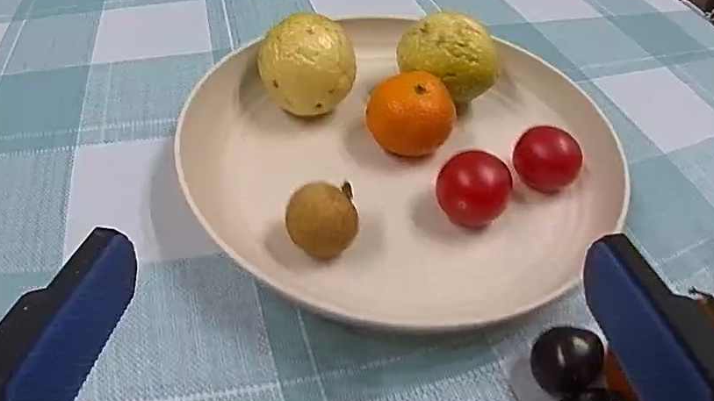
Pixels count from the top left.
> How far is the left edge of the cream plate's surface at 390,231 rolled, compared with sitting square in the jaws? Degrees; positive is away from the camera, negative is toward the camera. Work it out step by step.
Normal (right, down, forward): (0.10, -0.68, -0.73)
Line between the fingertips: (1.00, 0.00, 0.01)
Result: -5
